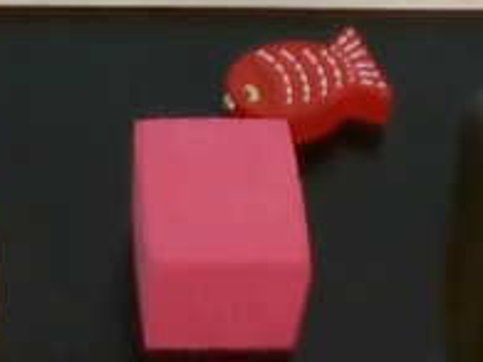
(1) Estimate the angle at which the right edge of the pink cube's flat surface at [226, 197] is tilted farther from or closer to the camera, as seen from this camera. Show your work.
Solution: Normal (right, down, forward): (0.07, -0.55, -0.83)
Result: farther from the camera by 4 degrees
